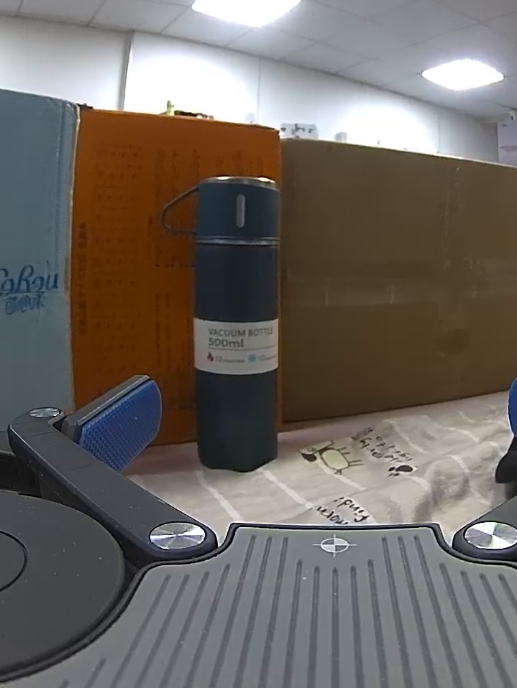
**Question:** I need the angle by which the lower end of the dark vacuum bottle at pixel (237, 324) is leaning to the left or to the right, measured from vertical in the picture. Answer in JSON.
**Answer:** {"direction": "none", "degrees": 0}

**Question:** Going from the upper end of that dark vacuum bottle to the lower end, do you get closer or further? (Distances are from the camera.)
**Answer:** further

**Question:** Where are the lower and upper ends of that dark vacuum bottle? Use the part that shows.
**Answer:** (240, 472) and (240, 176)

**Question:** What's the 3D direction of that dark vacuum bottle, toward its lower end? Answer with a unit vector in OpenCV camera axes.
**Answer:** [0.00, 0.99, 0.17]

